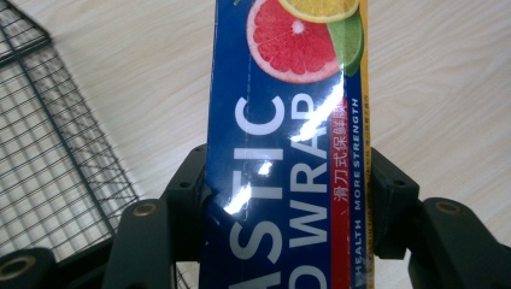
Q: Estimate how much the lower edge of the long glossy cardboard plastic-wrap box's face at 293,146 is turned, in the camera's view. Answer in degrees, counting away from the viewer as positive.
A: -7
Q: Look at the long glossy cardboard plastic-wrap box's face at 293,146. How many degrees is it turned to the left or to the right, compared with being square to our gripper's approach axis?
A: 0 degrees
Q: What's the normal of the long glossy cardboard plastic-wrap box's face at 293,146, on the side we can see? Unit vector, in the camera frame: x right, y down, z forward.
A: x=-0.01, y=-0.13, z=-0.99
